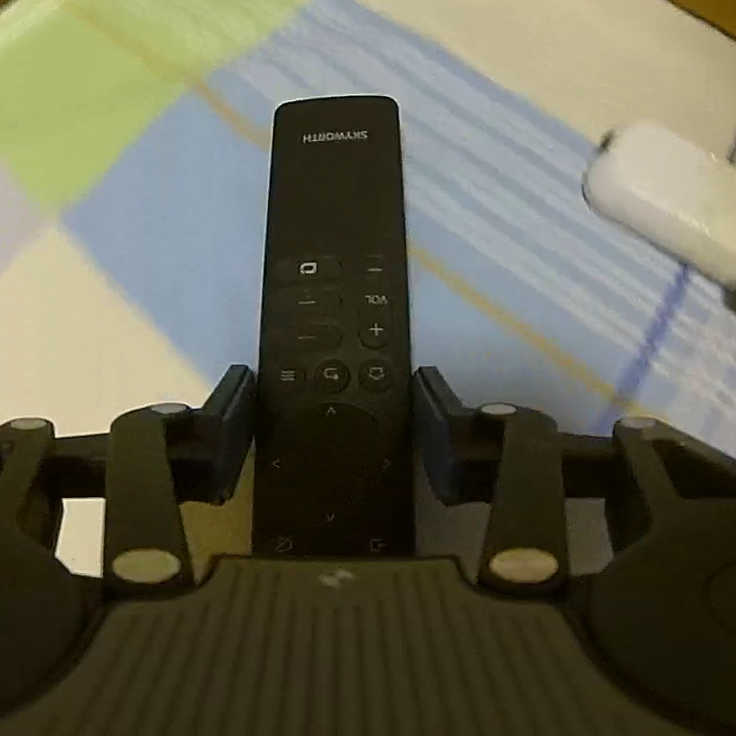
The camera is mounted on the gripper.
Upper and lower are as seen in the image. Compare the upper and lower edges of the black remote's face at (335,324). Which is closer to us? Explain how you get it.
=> Normal (right, down, forward): x=-0.02, y=-0.30, z=-0.95
Result: Lower.
